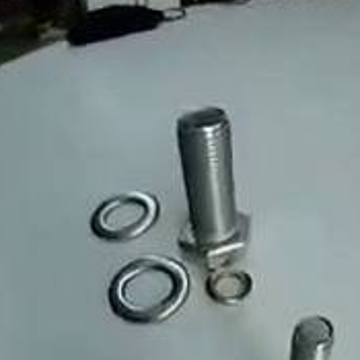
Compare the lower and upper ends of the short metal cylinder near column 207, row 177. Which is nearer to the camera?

the upper end

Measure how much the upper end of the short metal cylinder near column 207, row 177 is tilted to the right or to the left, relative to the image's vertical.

to the left by 7 deg

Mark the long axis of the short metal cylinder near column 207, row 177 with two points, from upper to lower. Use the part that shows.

column 199, row 109 and column 216, row 246

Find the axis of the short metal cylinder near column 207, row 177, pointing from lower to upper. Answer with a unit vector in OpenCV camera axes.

[-0.15, -0.81, -0.56]

